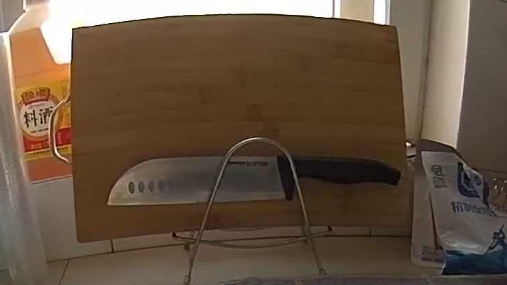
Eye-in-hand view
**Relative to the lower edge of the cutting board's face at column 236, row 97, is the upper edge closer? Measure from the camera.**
No.

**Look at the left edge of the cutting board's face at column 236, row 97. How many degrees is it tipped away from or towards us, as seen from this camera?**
5° towards.

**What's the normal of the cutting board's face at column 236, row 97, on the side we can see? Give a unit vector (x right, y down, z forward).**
(0.12, -0.22, -0.97)

